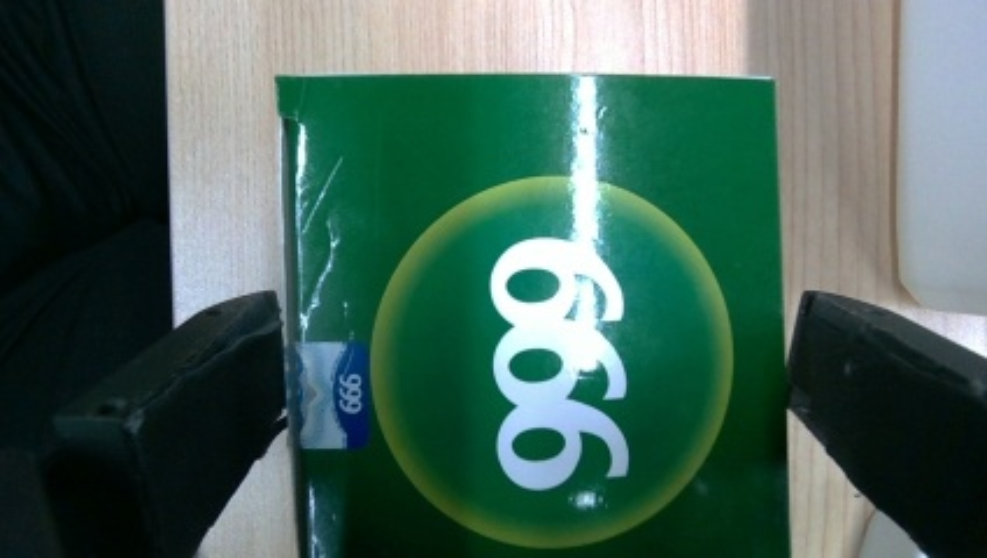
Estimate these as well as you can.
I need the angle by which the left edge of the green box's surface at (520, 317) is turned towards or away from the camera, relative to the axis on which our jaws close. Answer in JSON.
{"direction": "towards", "degrees": 4}
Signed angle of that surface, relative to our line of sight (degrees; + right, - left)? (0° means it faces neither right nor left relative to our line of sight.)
8
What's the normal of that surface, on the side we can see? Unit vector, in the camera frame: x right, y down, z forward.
[0.08, 0.00, -1.00]
